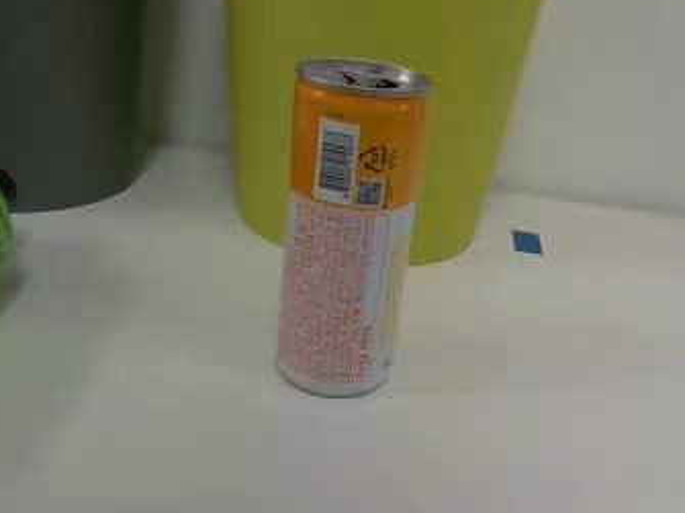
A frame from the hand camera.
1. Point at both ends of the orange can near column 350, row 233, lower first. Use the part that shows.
column 337, row 396 and column 364, row 60
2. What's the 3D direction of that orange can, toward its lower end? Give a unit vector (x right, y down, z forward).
[-0.07, 0.91, 0.41]
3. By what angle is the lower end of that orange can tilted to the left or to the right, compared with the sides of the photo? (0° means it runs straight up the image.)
left by 5°
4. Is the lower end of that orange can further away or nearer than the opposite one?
further away
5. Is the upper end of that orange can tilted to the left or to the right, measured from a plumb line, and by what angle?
left by 2°
